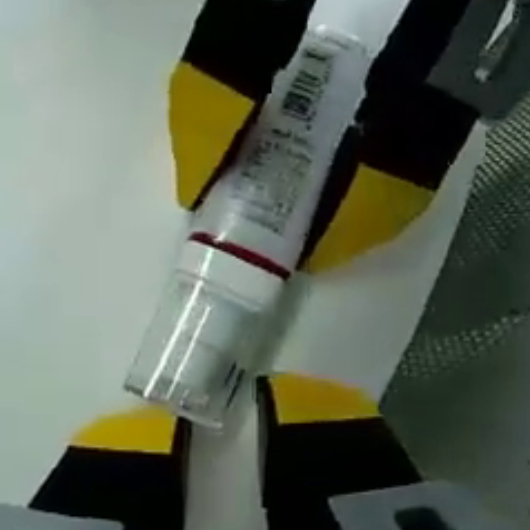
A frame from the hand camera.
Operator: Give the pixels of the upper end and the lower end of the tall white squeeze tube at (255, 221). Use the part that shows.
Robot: (335, 29) and (167, 409)
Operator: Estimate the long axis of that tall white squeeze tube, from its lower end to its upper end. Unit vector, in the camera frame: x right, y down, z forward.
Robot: x=0.39, y=-0.90, z=0.19
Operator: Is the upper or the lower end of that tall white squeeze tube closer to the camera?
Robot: lower
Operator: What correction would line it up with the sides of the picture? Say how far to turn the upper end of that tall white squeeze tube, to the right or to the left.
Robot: turn it left by 24°
